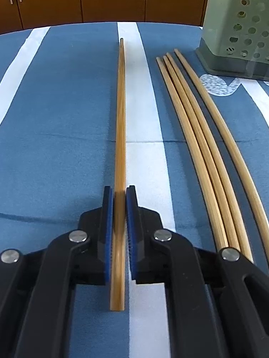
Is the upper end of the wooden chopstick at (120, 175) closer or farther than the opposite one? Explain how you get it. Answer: Ends: upper (121, 38); lower (118, 310)
Axis, lower to upper (right, down, forward): x=-0.03, y=-0.88, z=0.48
Result: Farther
